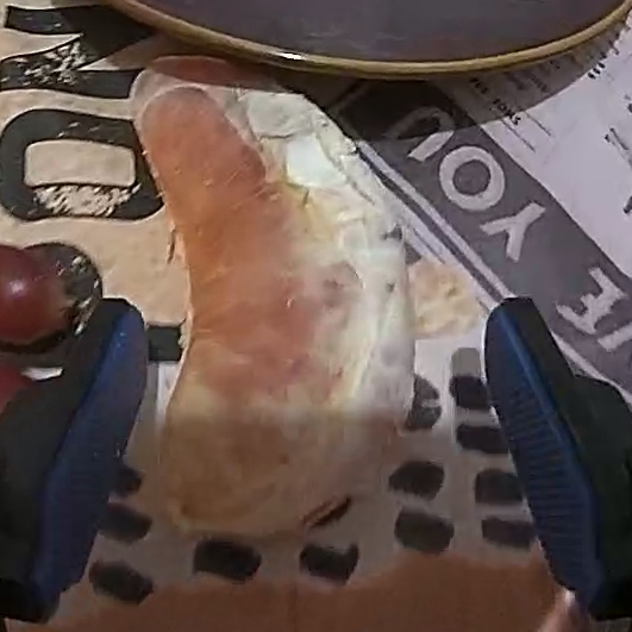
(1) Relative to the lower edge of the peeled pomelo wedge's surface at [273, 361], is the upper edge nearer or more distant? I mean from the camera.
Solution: More distant.
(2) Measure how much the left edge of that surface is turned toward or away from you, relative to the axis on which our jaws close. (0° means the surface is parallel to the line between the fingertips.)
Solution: Away from me by 17 deg.
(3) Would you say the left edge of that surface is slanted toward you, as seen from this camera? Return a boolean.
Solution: False
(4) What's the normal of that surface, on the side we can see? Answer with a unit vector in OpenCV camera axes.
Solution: (-0.28, -0.26, -0.92)
